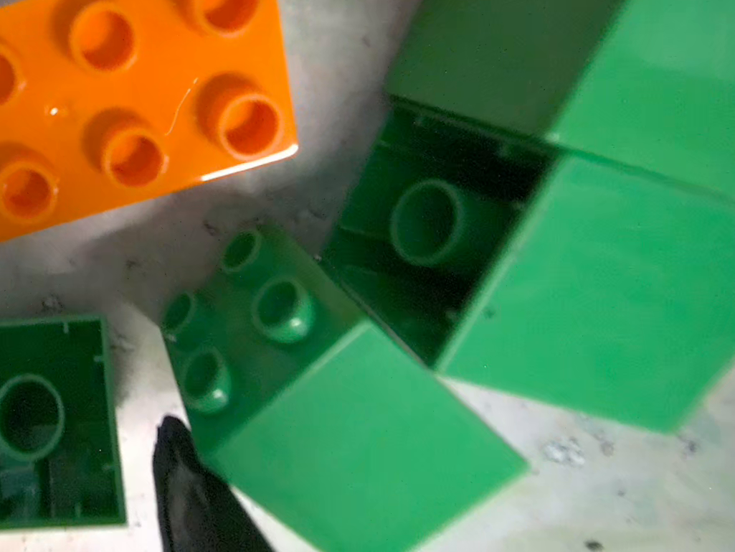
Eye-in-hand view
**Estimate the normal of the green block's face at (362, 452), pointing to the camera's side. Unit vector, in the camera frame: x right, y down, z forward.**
x=0.46, y=0.51, z=-0.73

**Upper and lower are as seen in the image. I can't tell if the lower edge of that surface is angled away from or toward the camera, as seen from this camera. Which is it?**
Away from the camera.

